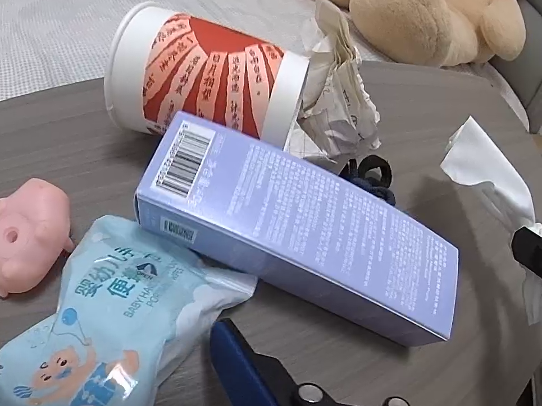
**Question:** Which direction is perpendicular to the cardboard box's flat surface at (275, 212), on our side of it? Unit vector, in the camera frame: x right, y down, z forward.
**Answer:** (0.32, -0.43, -0.84)

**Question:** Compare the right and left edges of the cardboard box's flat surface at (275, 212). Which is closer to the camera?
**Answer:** Left

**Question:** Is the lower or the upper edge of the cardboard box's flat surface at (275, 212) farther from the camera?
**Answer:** Upper

